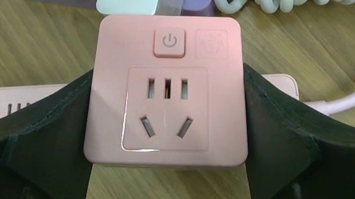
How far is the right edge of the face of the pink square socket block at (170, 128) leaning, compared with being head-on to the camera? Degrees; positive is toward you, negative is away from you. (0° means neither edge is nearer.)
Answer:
1
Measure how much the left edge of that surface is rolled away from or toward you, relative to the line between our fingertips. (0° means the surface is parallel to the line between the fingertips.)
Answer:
2 degrees toward me.
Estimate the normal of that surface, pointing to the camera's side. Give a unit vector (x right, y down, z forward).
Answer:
x=0.01, y=-0.10, z=-0.99
